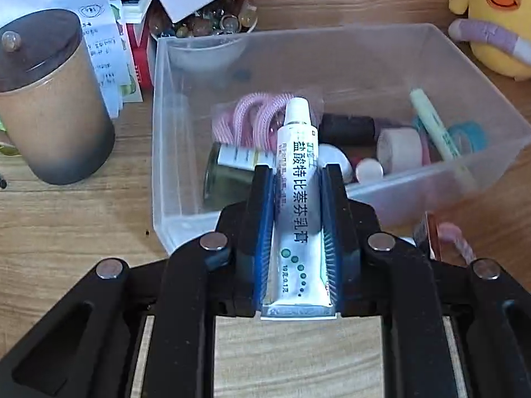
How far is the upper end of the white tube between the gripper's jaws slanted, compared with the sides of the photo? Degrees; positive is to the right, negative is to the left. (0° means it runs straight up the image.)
-1

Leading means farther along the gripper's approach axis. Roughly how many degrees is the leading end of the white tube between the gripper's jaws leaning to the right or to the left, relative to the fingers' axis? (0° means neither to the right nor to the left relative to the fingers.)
1° to the left.

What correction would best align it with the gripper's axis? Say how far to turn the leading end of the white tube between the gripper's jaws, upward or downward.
Turn it 30° downward.

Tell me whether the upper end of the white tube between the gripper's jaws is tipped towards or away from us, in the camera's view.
Away from us.

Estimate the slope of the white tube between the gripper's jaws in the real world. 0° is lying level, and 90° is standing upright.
5°.

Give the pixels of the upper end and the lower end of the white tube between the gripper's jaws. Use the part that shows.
column 294, row 97 and column 299, row 319

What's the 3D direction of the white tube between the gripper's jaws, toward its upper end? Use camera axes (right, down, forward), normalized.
(0.03, -0.90, 0.44)

